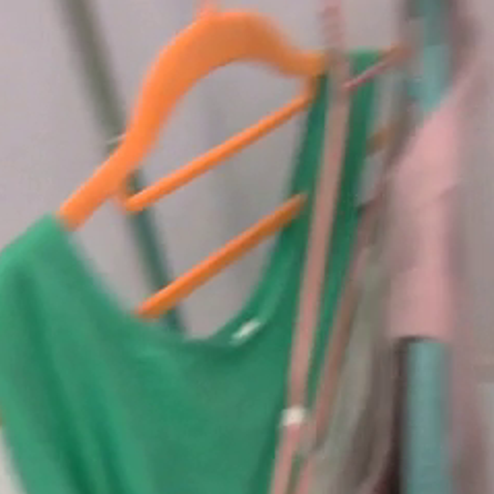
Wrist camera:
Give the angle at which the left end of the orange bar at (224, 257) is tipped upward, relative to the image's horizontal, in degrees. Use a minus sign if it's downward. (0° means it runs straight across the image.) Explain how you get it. Ends: left (142, 316); right (306, 197)
Result: -36
